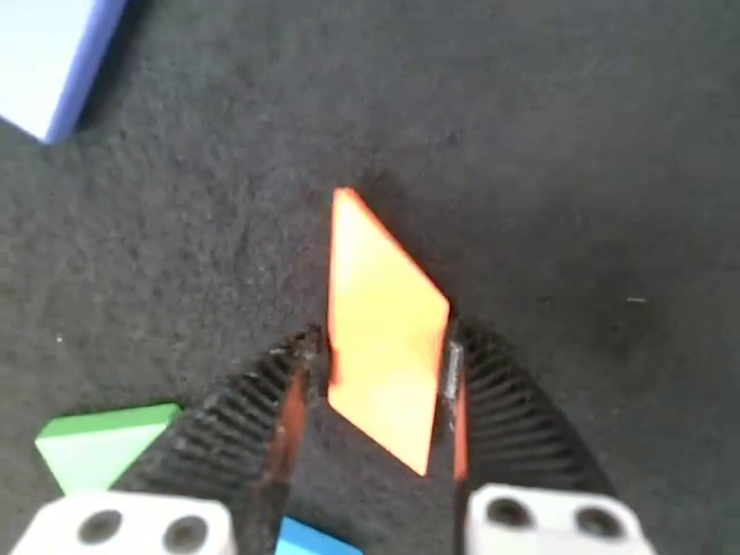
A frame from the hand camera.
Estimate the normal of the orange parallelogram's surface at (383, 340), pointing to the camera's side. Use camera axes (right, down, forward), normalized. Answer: (-0.02, 0.46, -0.89)
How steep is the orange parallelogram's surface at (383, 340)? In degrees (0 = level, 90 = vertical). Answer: 1°.
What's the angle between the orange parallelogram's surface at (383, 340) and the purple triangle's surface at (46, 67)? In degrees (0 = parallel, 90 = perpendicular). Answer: 1°.
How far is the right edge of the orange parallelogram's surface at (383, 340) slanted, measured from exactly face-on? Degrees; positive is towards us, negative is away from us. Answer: 0
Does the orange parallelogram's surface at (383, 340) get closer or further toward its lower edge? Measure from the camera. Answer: Further.
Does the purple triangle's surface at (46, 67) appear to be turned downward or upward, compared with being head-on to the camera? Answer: Down.
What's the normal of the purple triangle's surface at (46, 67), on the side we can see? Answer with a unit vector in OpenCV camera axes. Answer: (-0.01, 0.46, -0.89)
